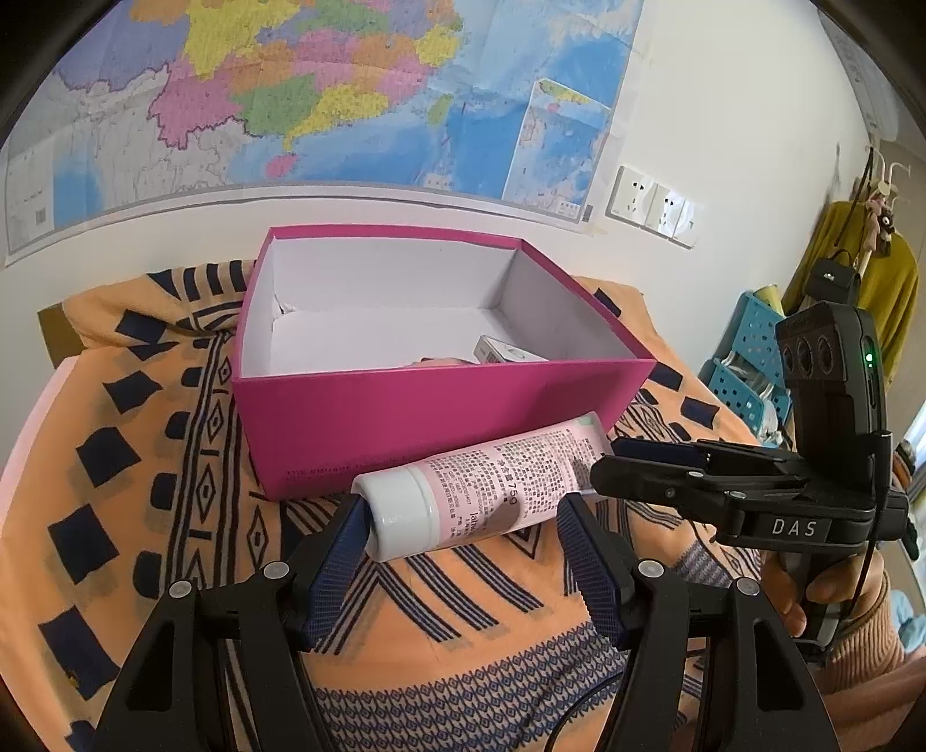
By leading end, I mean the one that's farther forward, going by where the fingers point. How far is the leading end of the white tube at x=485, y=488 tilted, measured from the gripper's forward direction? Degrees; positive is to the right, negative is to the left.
54
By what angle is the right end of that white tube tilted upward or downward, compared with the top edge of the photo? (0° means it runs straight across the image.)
Up by 19 degrees.
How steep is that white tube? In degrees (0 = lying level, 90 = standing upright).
6 degrees.
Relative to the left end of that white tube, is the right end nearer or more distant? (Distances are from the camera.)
More distant.
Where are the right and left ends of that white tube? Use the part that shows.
x=609, y=440 and x=359, y=529
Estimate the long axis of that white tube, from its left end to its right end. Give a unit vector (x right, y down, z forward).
[0.80, -0.09, 0.59]
